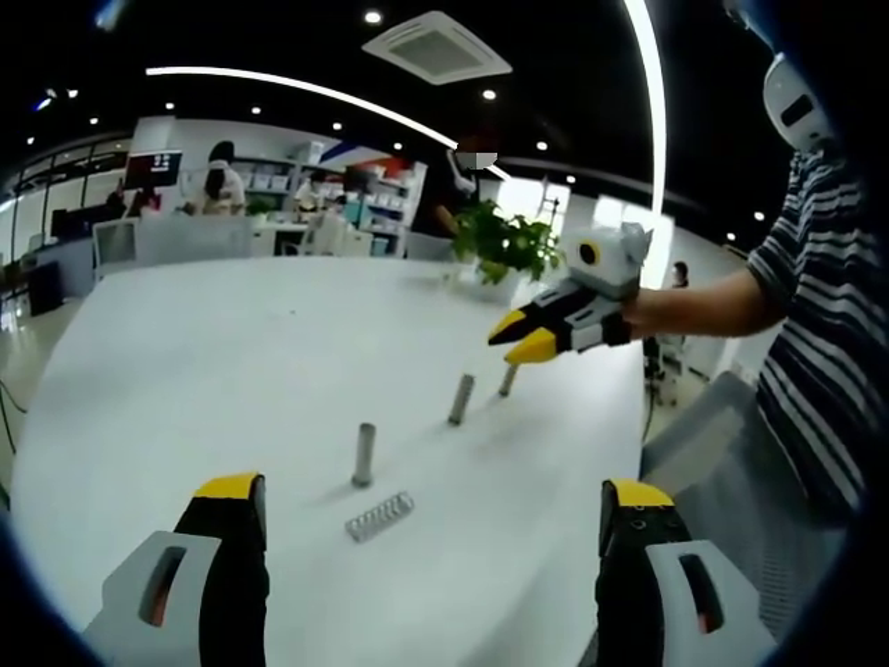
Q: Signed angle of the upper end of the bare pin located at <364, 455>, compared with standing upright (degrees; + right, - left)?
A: 1
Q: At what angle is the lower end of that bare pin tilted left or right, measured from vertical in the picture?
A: 7° left
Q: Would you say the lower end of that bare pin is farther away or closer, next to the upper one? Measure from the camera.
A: farther away
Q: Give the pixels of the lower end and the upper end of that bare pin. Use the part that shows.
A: <360, 488> and <368, 422>
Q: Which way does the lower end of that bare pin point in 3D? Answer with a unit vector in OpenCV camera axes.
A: (-0.24, 0.91, 0.34)
